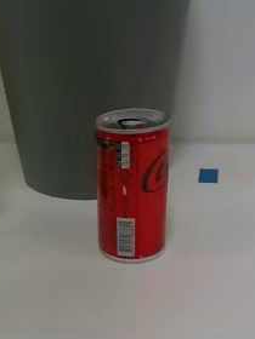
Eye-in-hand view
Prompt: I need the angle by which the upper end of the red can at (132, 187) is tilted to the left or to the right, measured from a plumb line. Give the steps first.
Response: Ends: upper (132, 109); lower (131, 262)
Axis, lower to upper (right, down, forward): [-0.01, -0.94, -0.34]
Up: [-0.01, -0.93, -0.38]
Result: 0°

